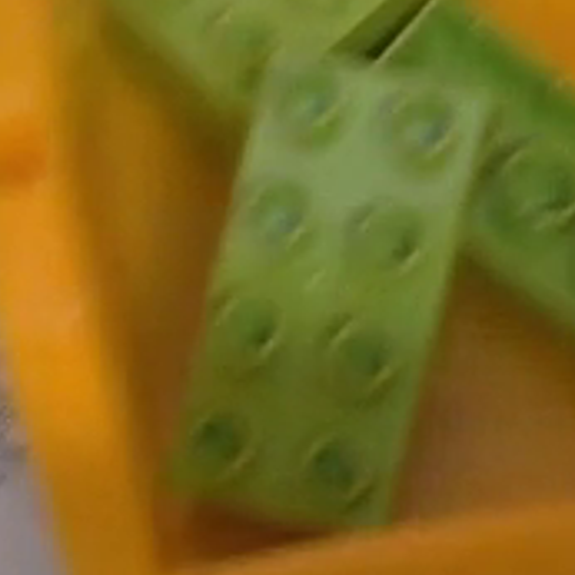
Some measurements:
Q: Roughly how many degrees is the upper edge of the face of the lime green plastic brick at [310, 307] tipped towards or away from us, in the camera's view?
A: 15 deg away.
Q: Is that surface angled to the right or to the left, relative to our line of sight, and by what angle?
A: 2 deg left.
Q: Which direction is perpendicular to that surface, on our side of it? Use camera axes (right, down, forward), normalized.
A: (-0.06, -0.28, -0.96)
